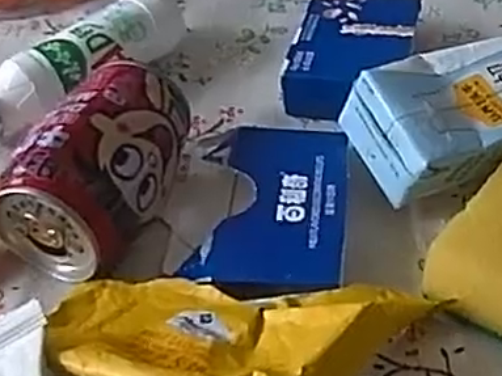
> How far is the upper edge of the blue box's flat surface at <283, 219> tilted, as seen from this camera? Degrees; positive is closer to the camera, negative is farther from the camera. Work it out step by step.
Normal (right, down, forward): [-0.06, -0.75, -0.65]
Result: -47
